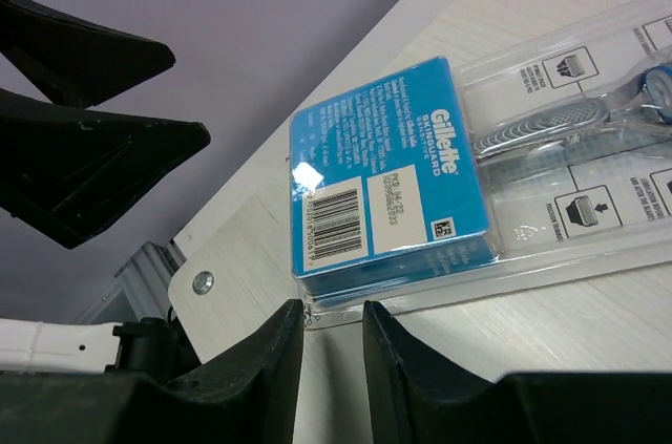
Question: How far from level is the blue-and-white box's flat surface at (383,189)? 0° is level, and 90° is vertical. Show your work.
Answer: Normal (right, down, forward): x=-0.42, y=-0.45, z=-0.79
Up: x=-0.42, y=-0.45, z=-0.79
Result: 0°

